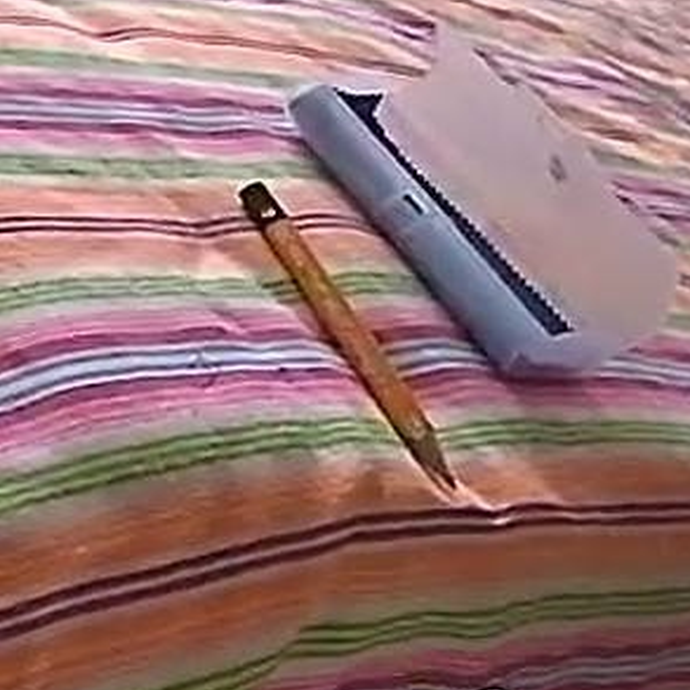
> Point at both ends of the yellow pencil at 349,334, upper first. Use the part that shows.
243,187 and 452,485
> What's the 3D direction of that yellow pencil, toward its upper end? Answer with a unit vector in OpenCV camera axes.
[-0.47, -0.70, 0.53]
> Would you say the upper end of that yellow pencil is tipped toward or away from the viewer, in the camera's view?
Away
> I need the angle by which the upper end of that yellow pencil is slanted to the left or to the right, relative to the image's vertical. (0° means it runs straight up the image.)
35 degrees left
